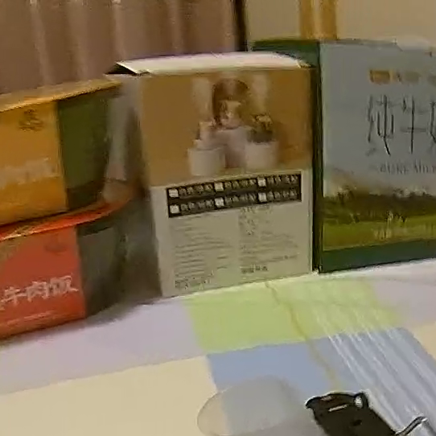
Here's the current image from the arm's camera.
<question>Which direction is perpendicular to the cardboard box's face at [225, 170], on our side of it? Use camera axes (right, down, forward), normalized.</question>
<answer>[0.33, 0.24, -0.91]</answer>
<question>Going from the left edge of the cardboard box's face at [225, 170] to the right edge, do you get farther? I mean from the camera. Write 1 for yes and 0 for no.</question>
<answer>1</answer>
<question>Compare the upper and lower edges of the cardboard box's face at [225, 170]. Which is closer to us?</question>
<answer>the upper edge</answer>
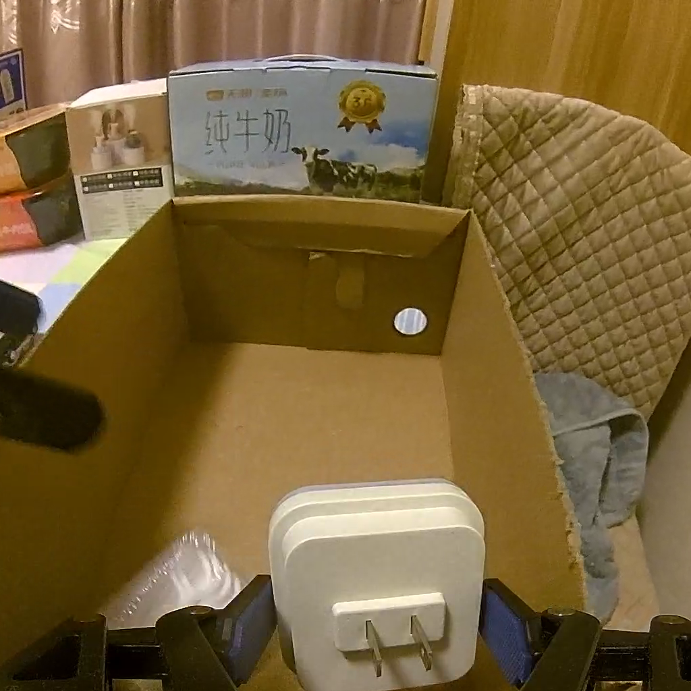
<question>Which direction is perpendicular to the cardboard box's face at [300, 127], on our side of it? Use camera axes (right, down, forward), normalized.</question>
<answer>[-0.04, 0.60, -0.80]</answer>
